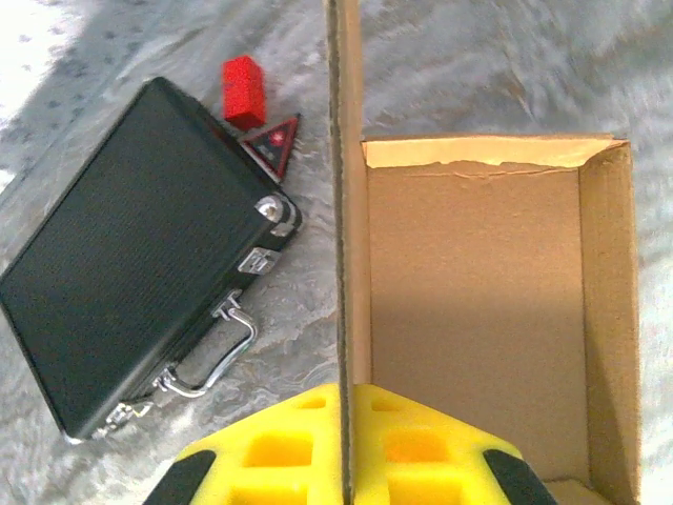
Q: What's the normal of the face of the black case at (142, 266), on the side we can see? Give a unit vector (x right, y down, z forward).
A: [-0.37, -0.11, -0.92]
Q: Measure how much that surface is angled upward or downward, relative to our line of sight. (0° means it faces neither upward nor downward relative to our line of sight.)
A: 7° upward
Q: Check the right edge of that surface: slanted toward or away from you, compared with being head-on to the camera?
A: toward me
